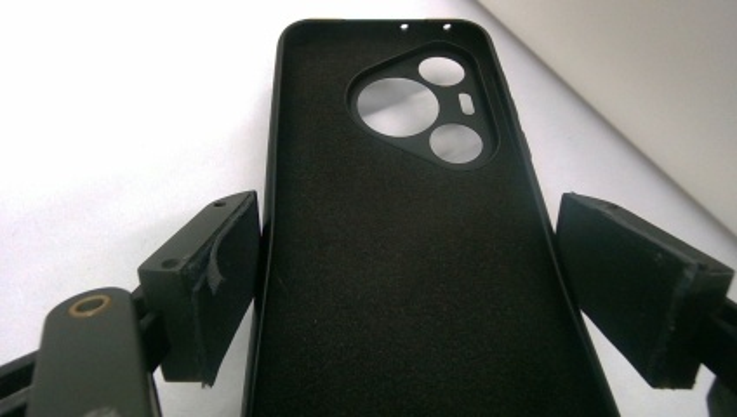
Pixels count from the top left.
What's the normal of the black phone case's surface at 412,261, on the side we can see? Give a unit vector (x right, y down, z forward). [0.02, -0.48, -0.88]
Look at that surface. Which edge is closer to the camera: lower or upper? lower
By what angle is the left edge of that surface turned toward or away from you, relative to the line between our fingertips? toward by 1 deg
